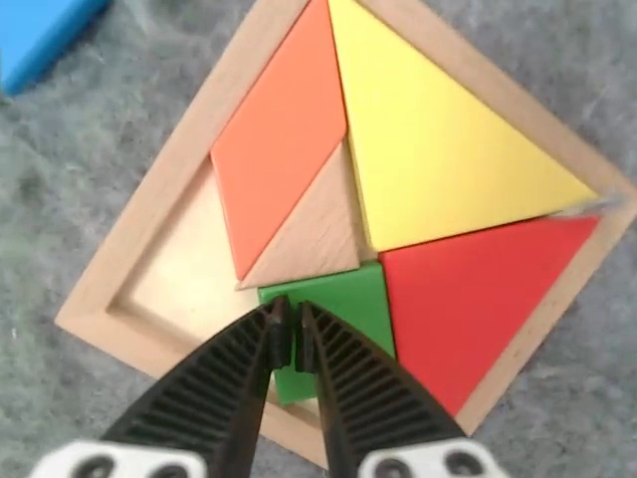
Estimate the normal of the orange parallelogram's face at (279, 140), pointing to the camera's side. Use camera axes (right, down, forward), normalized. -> (0.10, 0.19, -0.98)
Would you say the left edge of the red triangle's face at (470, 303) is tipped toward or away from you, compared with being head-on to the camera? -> toward me
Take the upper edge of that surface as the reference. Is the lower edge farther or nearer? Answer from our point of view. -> farther
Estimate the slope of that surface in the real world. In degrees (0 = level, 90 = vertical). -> 2 deg
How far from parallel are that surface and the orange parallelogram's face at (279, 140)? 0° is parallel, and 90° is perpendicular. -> 2 deg
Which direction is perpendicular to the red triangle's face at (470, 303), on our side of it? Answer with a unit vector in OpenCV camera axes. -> (0.12, 0.21, -0.97)
